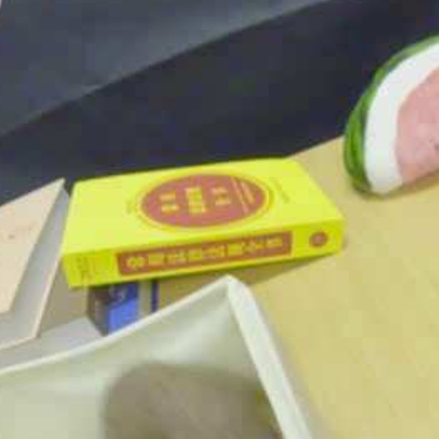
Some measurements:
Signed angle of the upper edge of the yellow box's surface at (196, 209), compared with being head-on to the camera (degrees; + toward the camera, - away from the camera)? -59
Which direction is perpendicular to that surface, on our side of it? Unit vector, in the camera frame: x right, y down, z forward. (-0.04, -0.84, -0.54)
